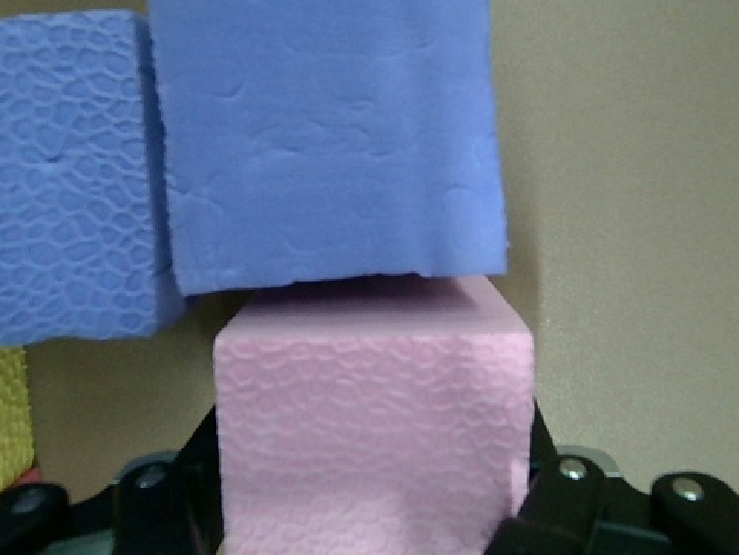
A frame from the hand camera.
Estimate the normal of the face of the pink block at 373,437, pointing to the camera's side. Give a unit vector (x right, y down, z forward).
[-0.03, 0.28, -0.96]

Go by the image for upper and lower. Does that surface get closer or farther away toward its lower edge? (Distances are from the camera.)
Farther away.

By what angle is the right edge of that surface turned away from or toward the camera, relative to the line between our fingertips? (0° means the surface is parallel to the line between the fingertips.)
Away from the camera by 2 degrees.

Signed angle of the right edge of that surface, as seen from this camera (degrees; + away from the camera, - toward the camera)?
-1

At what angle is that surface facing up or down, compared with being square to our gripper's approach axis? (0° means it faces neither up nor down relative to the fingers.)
Down by 1 degree.

